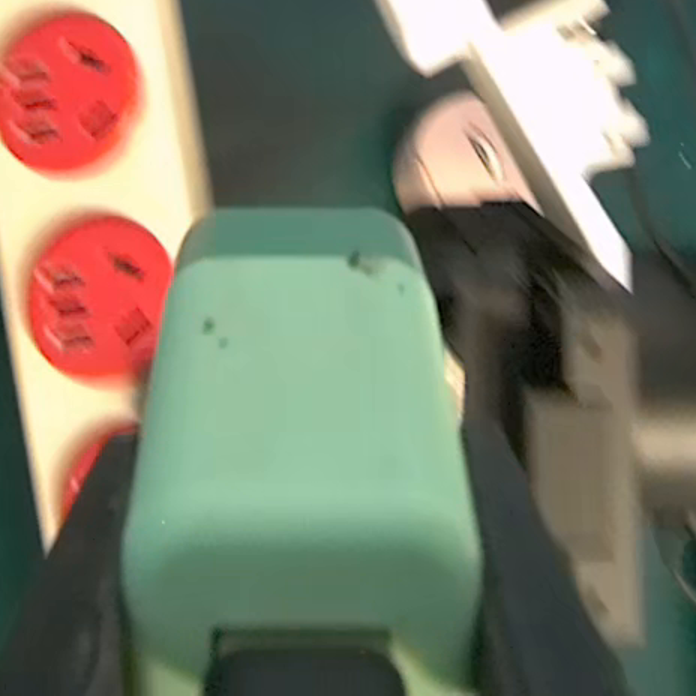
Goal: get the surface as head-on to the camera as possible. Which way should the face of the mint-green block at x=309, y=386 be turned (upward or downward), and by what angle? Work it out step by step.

Normal (right, down, forward): x=0.02, y=-0.73, z=-0.68
Result: Turn it 45° downward

